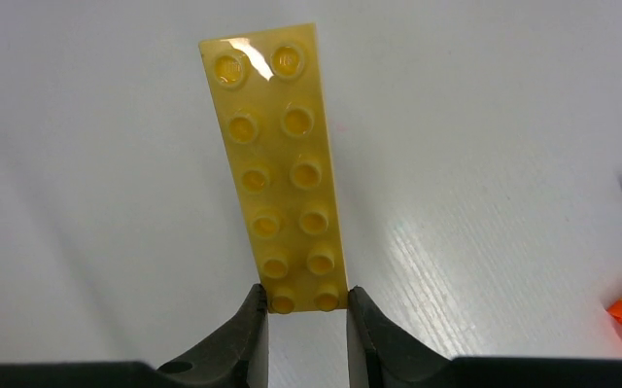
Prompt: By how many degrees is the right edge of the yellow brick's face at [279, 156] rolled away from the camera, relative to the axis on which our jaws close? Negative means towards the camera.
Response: 1

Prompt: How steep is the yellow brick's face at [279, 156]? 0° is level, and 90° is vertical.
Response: 25 degrees.

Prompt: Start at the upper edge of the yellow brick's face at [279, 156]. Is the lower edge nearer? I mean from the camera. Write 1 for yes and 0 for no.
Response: 0

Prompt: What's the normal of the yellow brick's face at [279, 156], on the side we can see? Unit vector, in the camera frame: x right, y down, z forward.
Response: x=0.01, y=0.34, z=-0.94

